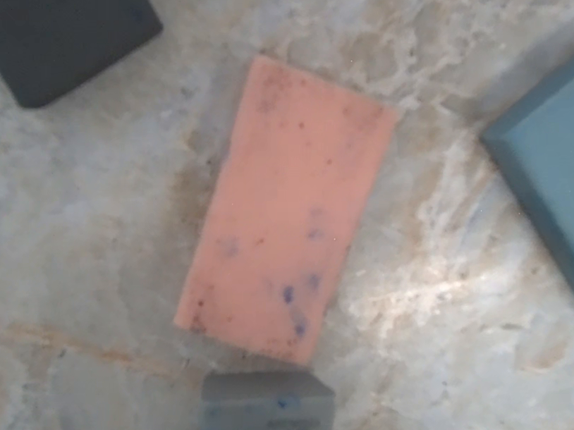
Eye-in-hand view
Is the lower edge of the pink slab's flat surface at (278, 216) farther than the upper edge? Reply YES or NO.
YES
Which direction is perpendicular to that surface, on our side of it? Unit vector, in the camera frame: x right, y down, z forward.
x=0.11, y=0.20, z=-0.97
